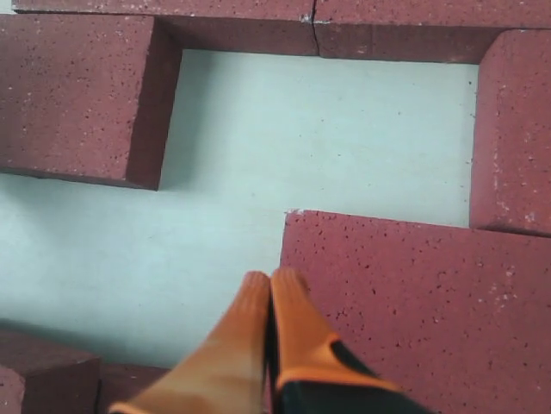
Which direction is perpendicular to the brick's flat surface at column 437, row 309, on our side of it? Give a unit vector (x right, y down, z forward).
[-0.21, -0.12, -0.97]

